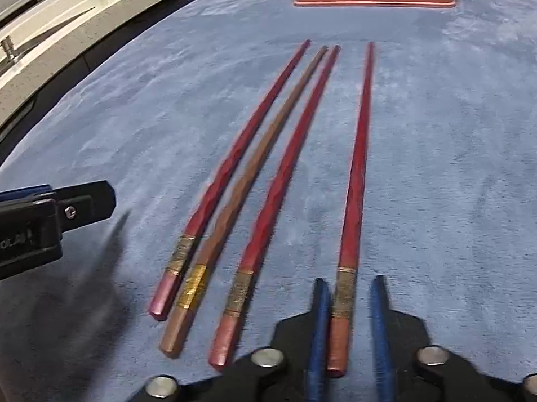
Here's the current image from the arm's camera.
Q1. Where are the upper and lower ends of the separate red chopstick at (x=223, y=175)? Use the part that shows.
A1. (x=309, y=40) and (x=154, y=318)

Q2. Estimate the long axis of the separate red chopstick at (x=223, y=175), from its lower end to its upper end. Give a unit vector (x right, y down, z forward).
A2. (0.32, -0.75, 0.59)

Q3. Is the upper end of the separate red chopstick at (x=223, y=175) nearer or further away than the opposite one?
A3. further away

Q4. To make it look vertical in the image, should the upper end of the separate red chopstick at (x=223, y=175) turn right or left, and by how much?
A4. turn it 29° left

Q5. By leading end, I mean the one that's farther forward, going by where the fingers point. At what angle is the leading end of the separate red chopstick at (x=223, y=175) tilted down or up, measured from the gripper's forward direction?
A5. 35° up

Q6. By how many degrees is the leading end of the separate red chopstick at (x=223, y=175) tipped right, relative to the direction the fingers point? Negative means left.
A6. 12

